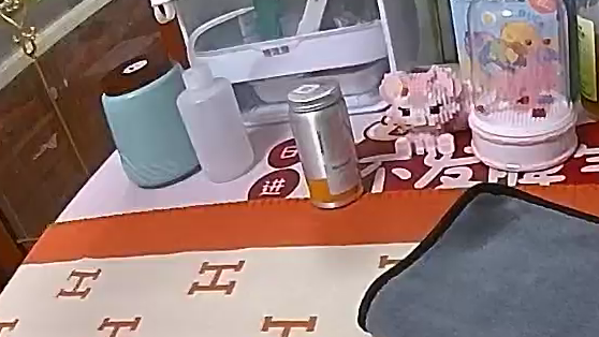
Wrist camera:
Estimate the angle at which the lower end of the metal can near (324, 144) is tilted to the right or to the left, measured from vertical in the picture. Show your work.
Ends: lower (339, 206); upper (310, 82)
Result: To the right by 13°

